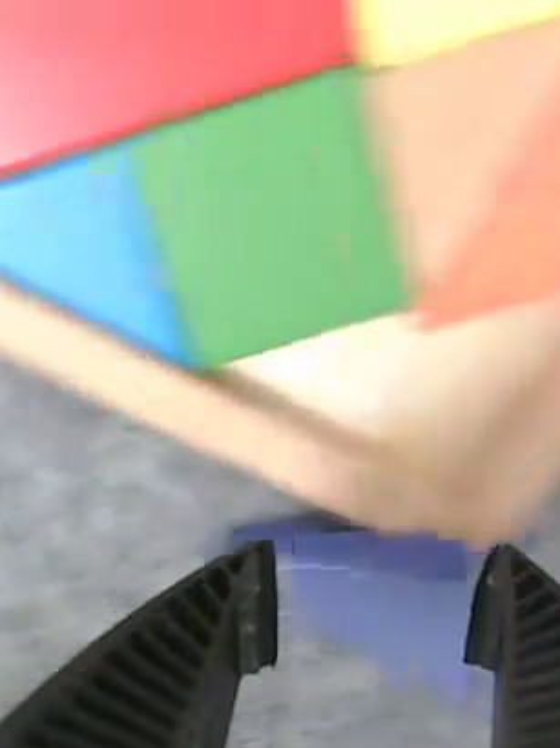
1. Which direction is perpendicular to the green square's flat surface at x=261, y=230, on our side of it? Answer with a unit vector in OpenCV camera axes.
[-0.01, 0.34, -0.94]
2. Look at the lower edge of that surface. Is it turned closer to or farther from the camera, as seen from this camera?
Farther from the camera
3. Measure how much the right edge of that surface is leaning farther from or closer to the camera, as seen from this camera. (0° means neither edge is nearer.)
Closer to the camera by 2°
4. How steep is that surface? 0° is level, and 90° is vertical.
1°
